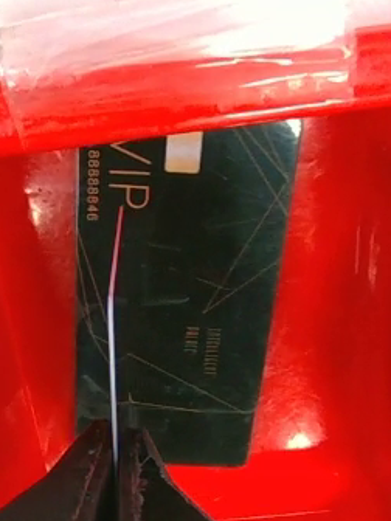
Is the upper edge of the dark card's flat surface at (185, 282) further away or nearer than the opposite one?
Nearer
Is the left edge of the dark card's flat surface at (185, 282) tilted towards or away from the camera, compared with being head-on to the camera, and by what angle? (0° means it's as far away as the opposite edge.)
Towards by 4 degrees
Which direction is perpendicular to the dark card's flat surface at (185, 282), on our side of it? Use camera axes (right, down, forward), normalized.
[0.08, 0.34, -0.94]
